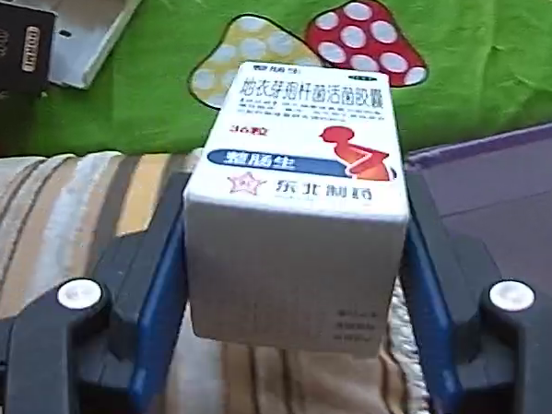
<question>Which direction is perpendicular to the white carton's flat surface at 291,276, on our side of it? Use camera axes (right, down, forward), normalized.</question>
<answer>[-0.11, 0.56, -0.82]</answer>
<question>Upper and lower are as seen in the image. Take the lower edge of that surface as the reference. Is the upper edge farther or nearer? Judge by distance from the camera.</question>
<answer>Nearer.</answer>
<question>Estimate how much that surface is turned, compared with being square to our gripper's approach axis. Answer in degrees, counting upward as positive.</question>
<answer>-3</answer>
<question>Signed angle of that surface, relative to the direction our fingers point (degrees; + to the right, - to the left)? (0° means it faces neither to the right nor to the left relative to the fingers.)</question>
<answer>-4</answer>
